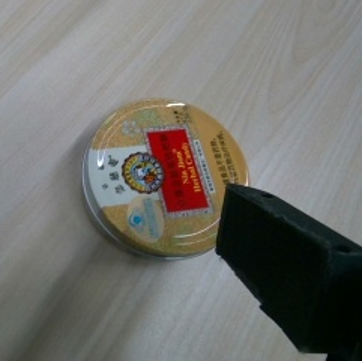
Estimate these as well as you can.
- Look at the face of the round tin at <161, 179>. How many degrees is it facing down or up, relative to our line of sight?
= 22° up
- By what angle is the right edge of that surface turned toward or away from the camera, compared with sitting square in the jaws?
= 5° away
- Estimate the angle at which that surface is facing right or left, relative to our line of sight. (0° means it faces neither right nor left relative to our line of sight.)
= 22° right
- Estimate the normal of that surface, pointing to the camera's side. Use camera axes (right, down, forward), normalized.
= (0.39, -0.34, -0.85)
